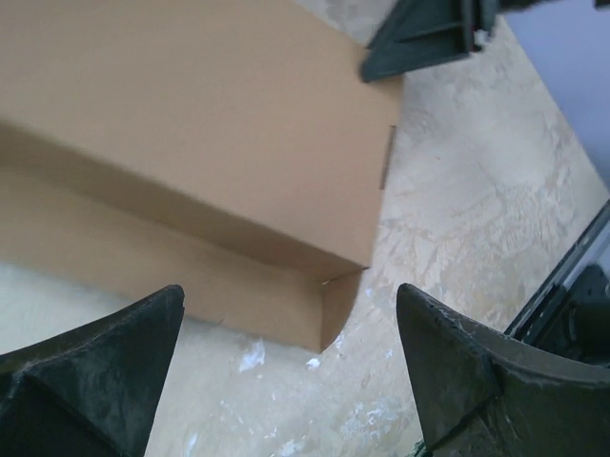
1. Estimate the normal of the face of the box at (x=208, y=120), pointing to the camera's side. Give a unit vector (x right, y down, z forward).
[0.42, -0.26, -0.87]
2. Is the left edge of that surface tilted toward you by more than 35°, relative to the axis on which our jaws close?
no
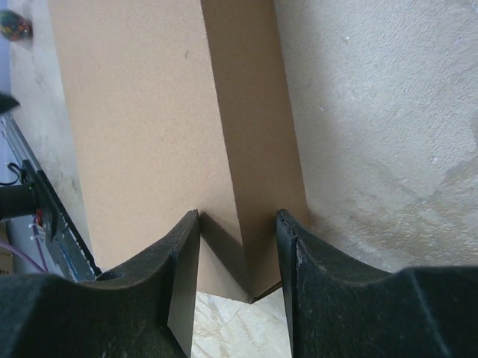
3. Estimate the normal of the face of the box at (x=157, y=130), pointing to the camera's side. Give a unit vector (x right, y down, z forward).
[-0.67, 0.13, -0.73]
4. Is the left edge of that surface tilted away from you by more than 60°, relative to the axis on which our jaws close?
no
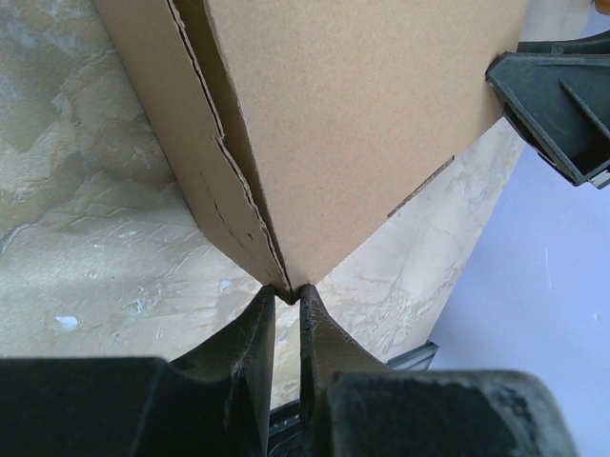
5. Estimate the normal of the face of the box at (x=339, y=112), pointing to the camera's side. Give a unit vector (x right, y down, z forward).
[0.70, 0.39, -0.60]
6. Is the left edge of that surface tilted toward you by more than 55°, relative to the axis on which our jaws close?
no
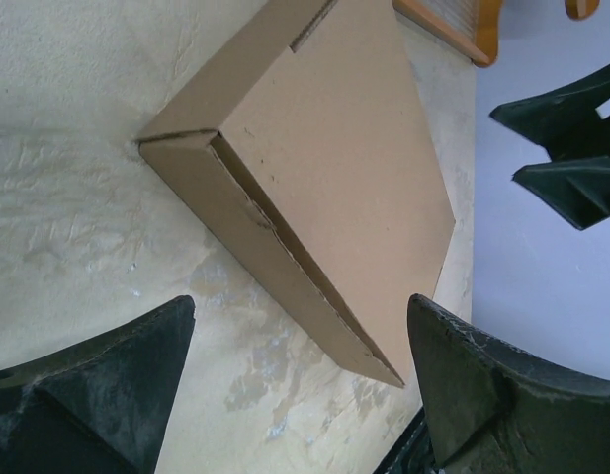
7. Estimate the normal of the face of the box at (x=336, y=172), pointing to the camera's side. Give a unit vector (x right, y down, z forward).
[0.79, 0.05, -0.61]
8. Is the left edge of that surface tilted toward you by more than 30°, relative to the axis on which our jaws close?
yes
